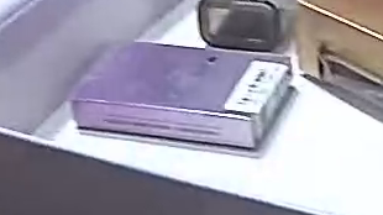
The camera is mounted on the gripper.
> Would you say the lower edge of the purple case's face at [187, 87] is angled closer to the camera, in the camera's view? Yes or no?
Yes
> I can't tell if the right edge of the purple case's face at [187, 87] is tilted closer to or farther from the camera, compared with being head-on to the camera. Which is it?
Closer
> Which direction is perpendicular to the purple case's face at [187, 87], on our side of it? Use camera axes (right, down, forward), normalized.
[-0.16, -0.81, -0.57]
